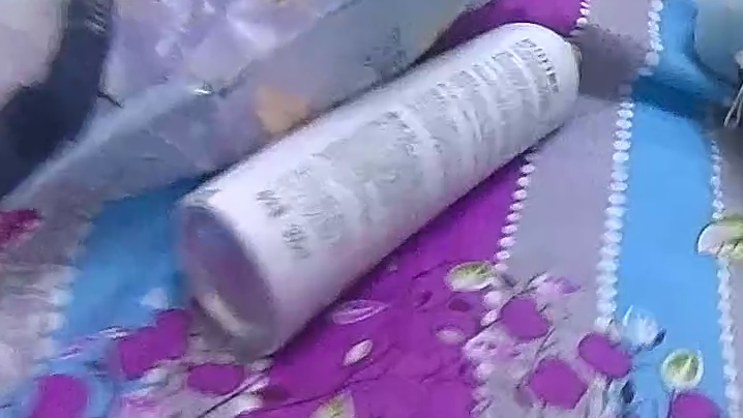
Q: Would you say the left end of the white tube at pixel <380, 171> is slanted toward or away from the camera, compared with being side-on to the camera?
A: toward the camera
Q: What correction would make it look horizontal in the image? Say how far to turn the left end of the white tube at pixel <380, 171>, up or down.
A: turn it up by 35°
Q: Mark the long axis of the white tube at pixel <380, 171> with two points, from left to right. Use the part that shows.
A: <199, 310> and <576, 50>
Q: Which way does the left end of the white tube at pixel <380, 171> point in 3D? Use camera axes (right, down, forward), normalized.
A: (-0.65, 0.45, -0.61)
